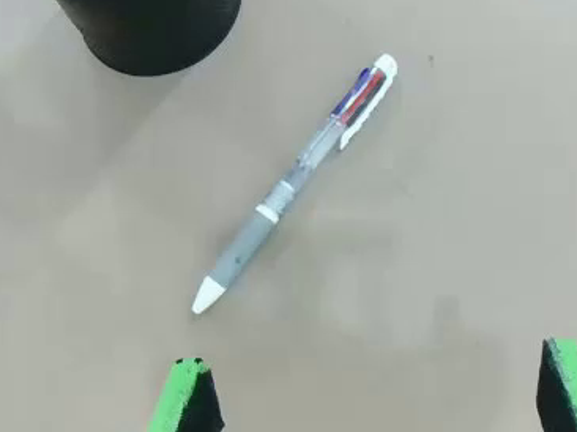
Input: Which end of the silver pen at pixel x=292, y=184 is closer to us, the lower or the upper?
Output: lower
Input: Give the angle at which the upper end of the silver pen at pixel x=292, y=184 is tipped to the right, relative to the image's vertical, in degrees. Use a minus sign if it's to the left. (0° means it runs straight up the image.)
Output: 38
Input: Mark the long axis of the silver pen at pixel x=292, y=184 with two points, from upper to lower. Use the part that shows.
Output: x=394, y=59 and x=194, y=312
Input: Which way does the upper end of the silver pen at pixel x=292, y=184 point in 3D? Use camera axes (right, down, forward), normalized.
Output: x=0.61, y=-0.78, z=0.10
